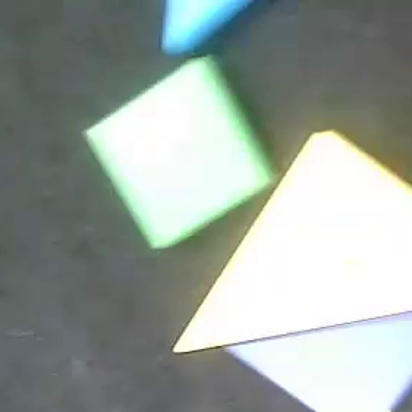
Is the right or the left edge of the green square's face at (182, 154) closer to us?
Right.
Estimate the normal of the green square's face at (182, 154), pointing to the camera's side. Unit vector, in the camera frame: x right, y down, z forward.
(-0.31, 0.01, -0.95)
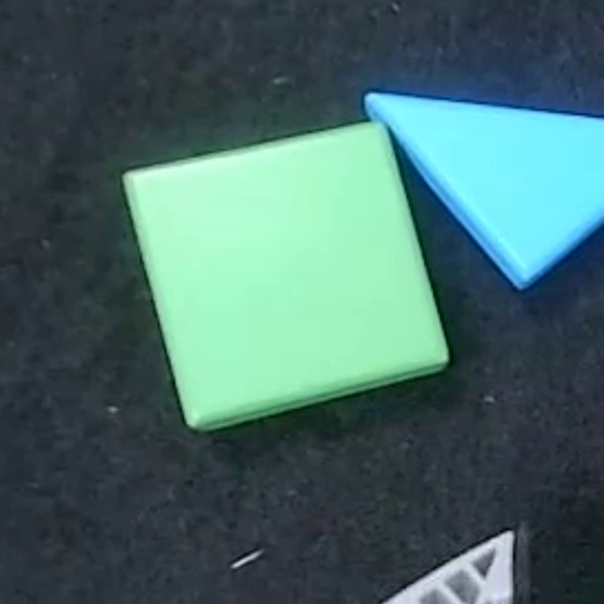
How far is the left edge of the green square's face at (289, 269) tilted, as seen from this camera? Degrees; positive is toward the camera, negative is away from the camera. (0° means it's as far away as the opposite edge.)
-8
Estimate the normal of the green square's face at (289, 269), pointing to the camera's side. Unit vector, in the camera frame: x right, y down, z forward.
(-0.13, -0.21, -0.97)
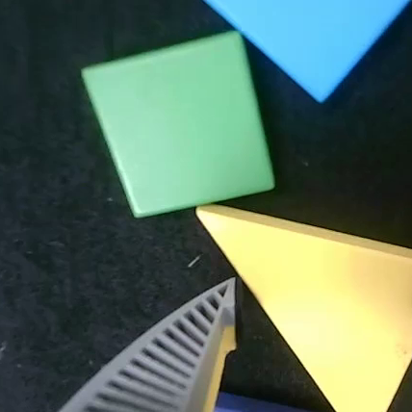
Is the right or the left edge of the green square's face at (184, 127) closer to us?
Right.
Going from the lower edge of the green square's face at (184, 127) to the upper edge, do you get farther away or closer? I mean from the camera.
Closer.
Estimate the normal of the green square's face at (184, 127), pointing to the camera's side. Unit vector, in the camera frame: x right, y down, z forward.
(-0.15, 0.34, -0.93)
